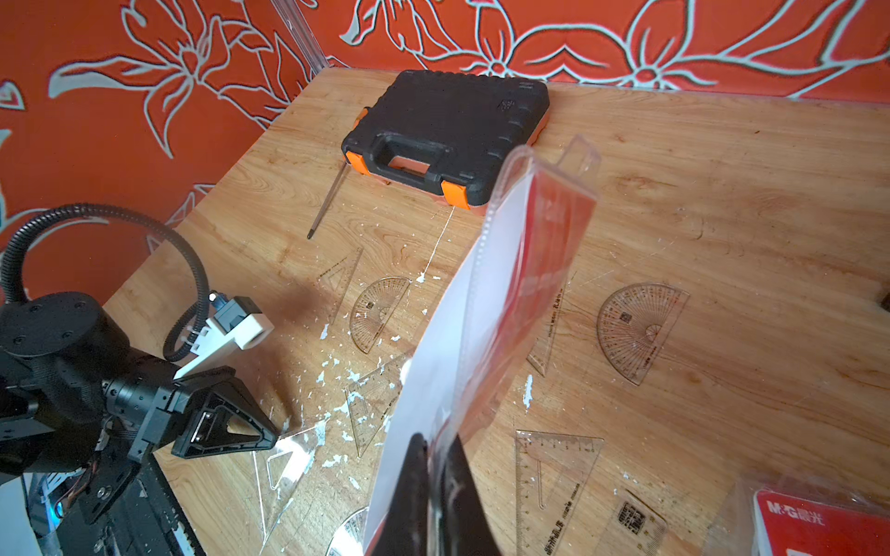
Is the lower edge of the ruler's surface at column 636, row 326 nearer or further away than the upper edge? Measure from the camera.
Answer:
Nearer.
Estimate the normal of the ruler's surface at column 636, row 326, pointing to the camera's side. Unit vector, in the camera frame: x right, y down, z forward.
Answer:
x=-0.28, y=-0.48, z=-0.83
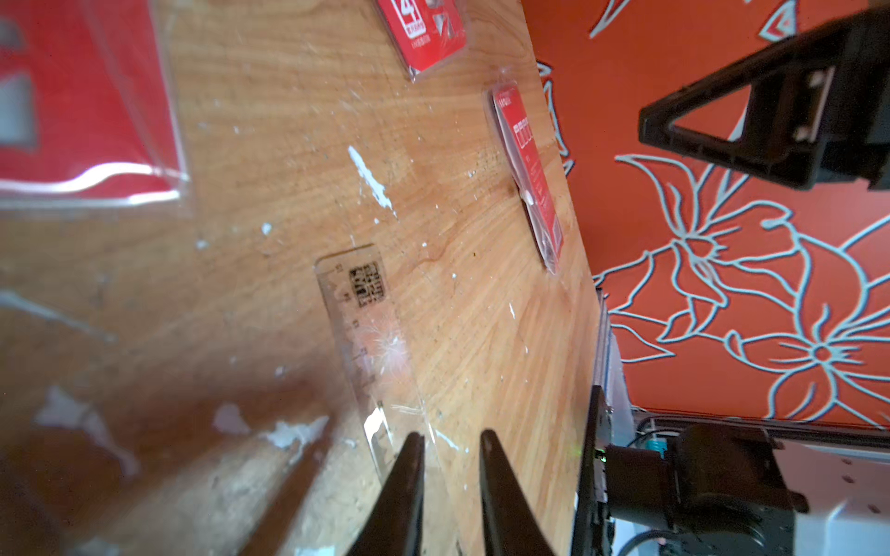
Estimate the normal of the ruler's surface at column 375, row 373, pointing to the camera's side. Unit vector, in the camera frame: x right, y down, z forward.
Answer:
x=0.80, y=-0.14, z=-0.58
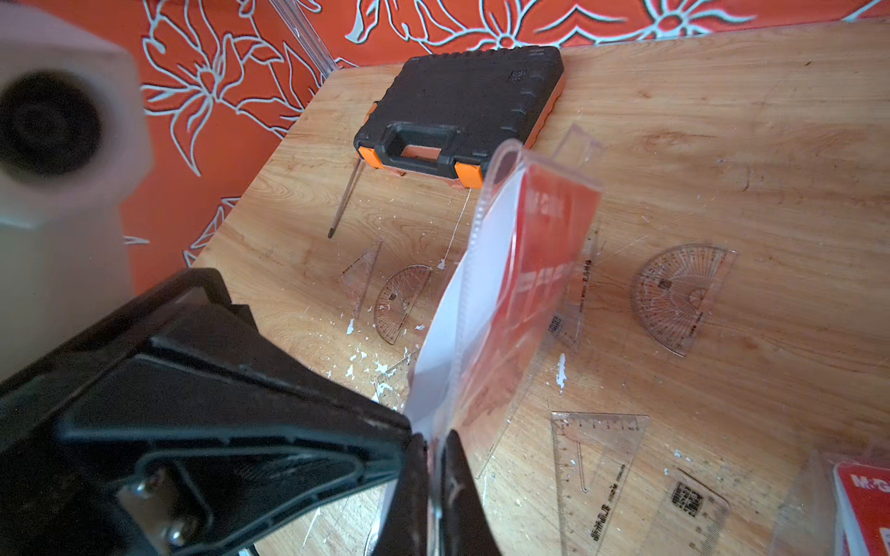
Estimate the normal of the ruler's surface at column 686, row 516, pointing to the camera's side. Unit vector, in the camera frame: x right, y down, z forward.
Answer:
x=-0.39, y=-0.43, z=-0.81
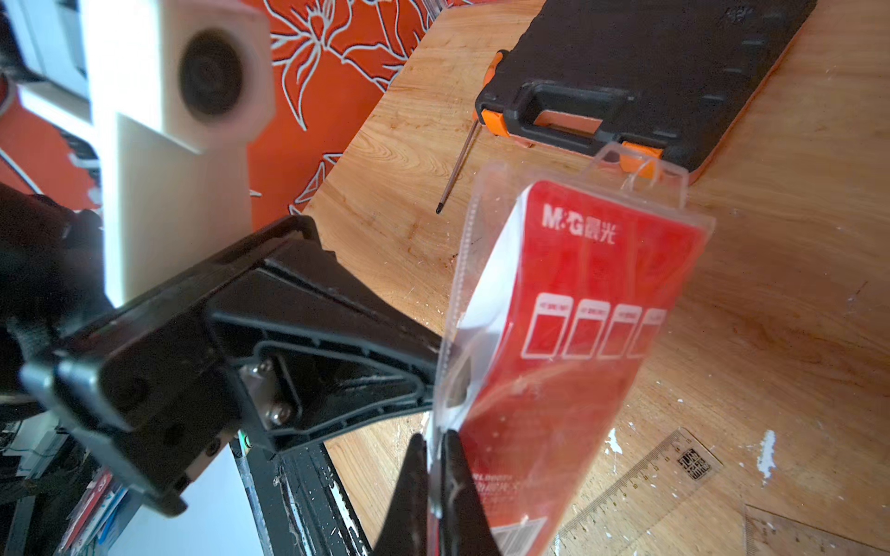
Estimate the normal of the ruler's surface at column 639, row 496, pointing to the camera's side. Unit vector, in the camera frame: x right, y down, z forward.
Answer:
x=-0.49, y=-0.39, z=-0.78
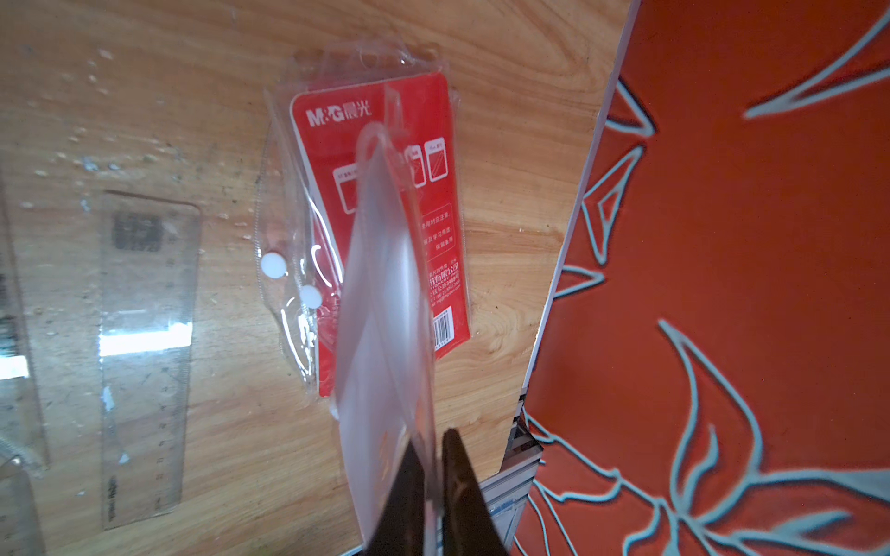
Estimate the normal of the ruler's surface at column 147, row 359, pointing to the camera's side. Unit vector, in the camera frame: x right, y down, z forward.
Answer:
x=0.53, y=0.37, z=-0.76
